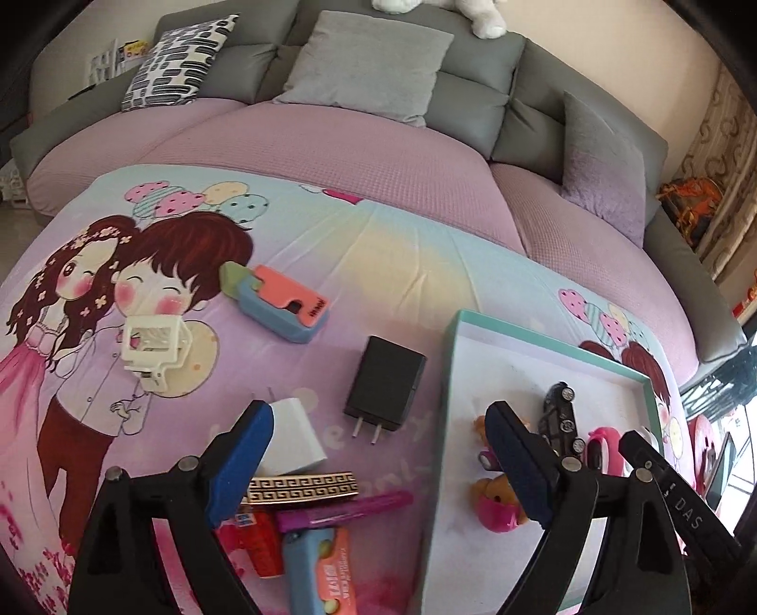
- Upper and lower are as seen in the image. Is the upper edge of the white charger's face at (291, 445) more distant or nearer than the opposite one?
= More distant
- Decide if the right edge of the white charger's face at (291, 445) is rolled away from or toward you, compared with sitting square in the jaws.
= Away
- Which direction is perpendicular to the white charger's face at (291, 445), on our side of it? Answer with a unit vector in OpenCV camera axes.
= (0.29, -0.66, -0.69)
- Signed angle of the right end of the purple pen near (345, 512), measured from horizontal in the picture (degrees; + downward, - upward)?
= -13
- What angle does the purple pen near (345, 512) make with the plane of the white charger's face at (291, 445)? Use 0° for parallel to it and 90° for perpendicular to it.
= 11°
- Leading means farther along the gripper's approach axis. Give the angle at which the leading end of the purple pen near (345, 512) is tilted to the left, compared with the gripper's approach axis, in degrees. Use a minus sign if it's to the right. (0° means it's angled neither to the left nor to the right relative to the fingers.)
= -60
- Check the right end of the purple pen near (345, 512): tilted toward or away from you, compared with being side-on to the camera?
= Away
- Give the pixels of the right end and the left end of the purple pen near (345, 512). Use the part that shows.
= (412, 493) and (277, 524)
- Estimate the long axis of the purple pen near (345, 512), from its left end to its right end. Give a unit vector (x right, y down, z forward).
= (0.84, 0.11, 0.54)
